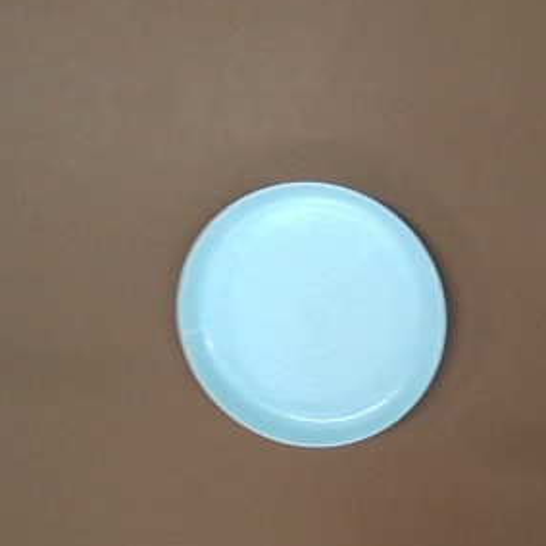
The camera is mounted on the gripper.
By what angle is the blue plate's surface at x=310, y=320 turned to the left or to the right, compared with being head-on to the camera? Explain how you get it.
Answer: Normal (right, down, forward): (-0.26, 0.10, -0.96)
Result: left by 12 degrees
